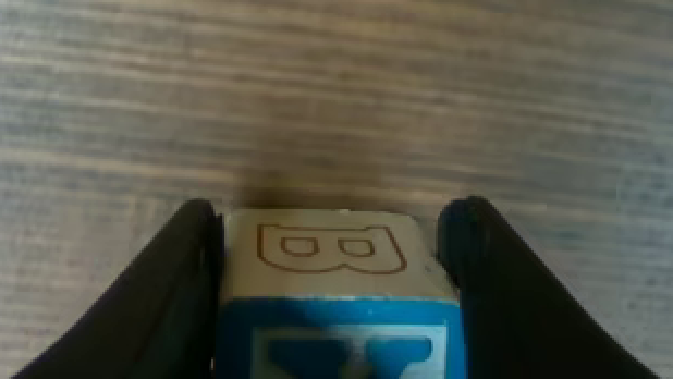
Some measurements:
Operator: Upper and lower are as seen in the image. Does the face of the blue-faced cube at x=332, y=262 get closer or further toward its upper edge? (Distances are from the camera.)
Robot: Further
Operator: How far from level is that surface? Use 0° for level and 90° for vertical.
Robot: 90°
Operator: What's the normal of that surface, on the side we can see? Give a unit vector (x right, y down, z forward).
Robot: [0.07, -0.96, -0.27]
